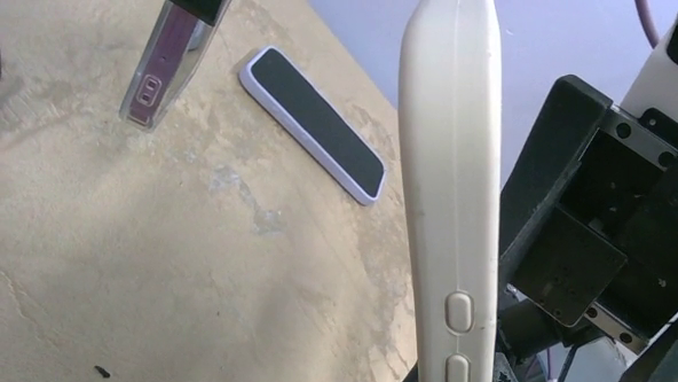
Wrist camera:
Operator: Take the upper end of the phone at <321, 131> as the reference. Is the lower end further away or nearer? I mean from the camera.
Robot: Further away.
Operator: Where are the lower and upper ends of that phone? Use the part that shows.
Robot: <382, 194> and <251, 59>
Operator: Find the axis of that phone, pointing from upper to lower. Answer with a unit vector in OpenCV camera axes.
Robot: [0.69, 0.68, 0.26]
